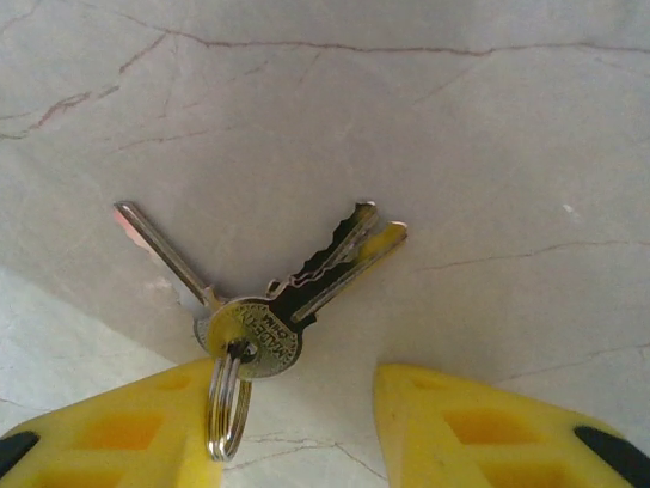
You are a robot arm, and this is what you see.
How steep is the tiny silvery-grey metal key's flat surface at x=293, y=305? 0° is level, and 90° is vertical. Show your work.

Normal (right, down, forward): x=0.04, y=0.40, z=-0.92
Up: x=-0.06, y=0.49, z=-0.87
Result: 8 deg.

